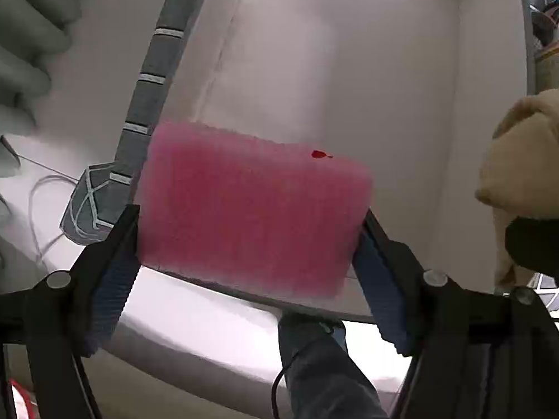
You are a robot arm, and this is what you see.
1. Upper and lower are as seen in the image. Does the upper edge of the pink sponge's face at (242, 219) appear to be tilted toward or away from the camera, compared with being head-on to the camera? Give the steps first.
Normal (right, down, forward): [0.10, 0.33, -0.94]
Result: toward
